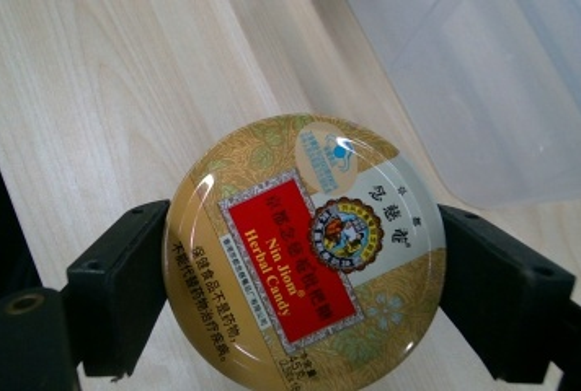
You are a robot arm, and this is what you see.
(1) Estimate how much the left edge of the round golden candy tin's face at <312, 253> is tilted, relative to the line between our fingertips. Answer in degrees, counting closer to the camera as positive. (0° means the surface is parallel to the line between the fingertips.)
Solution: -2
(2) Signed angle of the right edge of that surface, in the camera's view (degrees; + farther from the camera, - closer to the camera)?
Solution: 7
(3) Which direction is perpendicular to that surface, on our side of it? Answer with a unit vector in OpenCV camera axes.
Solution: x=0.06, y=-0.05, z=-1.00
